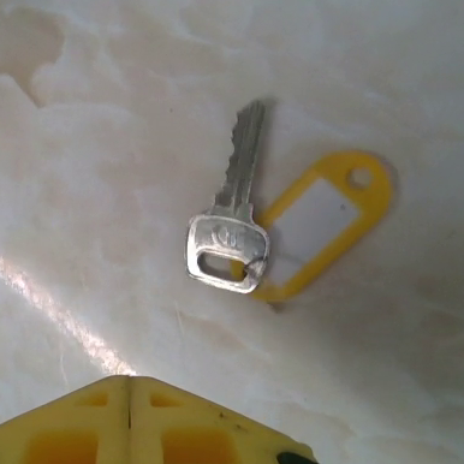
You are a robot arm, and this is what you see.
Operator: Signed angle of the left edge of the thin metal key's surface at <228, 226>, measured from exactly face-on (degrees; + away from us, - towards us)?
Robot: 8
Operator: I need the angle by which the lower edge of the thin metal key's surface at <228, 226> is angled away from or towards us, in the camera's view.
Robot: away from us by 3°
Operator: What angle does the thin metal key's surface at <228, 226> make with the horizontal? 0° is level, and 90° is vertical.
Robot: 0°
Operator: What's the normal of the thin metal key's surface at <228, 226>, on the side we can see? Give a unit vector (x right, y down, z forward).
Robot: (-0.14, 0.05, -0.99)
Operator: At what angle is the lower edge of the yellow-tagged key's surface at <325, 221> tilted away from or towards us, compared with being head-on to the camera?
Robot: away from us by 3°
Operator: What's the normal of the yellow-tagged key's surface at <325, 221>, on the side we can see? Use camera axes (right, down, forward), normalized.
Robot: (-0.15, 0.07, -0.99)
